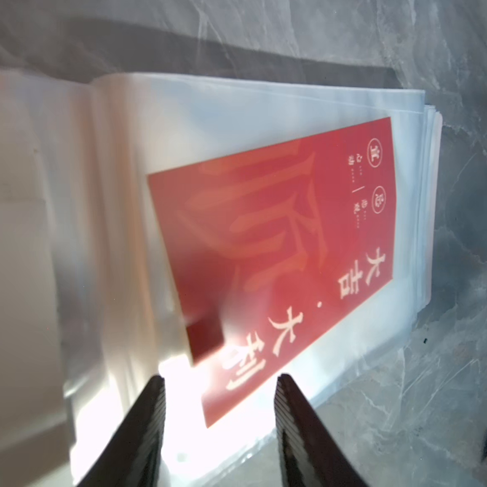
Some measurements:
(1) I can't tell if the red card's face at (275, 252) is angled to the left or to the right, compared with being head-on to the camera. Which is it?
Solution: to the right
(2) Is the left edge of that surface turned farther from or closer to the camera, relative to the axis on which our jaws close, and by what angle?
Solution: closer to the camera by 34°
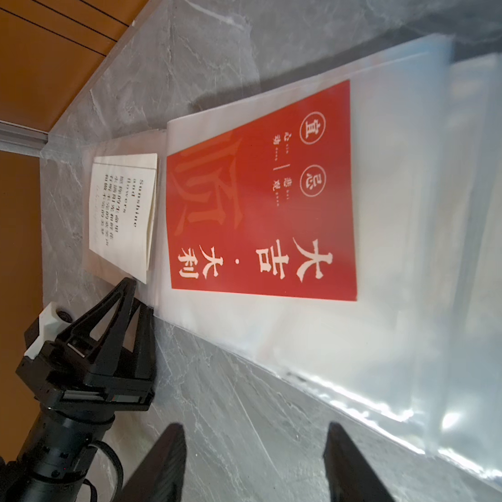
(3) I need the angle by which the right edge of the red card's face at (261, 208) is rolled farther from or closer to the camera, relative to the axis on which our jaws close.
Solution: closer to the camera by 41°
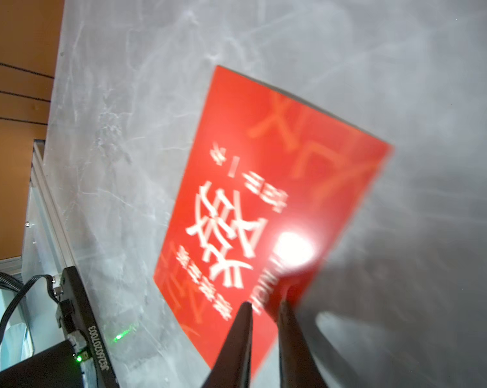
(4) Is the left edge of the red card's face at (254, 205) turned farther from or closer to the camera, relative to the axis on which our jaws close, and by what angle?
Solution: farther from the camera by 33°
